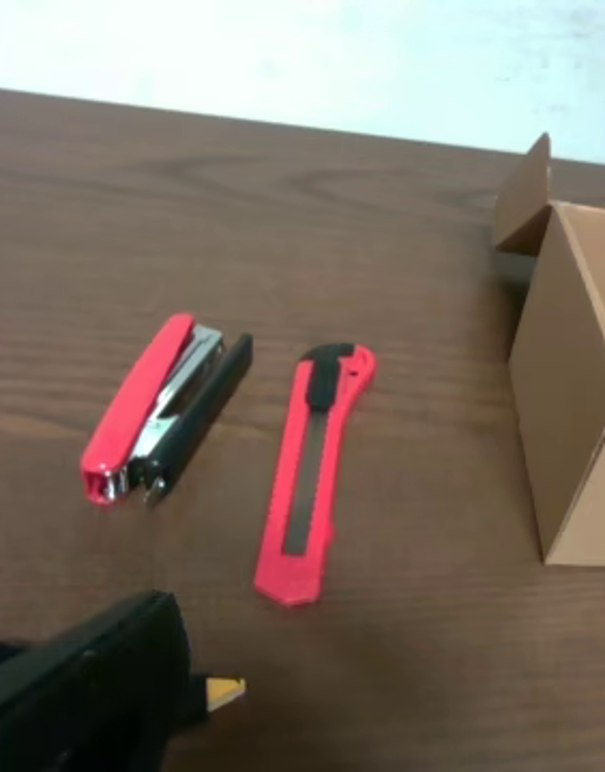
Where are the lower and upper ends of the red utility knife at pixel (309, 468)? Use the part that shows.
(281, 603) and (336, 340)
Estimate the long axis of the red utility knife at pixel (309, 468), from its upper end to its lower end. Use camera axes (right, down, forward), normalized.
x=-0.16, y=0.65, z=-0.74
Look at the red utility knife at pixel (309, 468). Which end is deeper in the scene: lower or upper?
upper
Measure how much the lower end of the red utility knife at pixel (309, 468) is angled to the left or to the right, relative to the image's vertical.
12 degrees left
